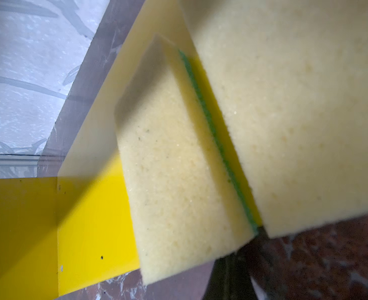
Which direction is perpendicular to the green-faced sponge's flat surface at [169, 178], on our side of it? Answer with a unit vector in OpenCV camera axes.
x=-0.76, y=-0.08, z=-0.65
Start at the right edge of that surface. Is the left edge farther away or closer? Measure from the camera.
Farther away.
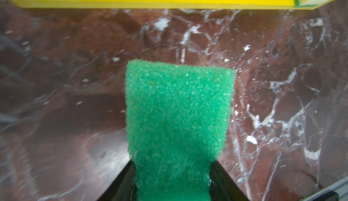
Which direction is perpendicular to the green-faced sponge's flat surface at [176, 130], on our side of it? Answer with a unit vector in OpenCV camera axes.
x=0.05, y=0.21, z=-0.98
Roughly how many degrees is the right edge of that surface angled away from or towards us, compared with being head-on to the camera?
Away by 5°.
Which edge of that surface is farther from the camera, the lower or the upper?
Lower.
